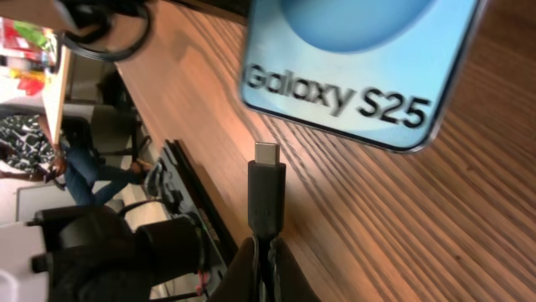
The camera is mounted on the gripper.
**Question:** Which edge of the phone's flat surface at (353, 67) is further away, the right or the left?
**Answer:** Left

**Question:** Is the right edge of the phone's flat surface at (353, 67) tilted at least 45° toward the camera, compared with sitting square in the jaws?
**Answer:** Nope

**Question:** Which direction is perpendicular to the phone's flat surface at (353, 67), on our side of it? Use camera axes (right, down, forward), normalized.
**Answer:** [-0.50, 0.20, -0.84]

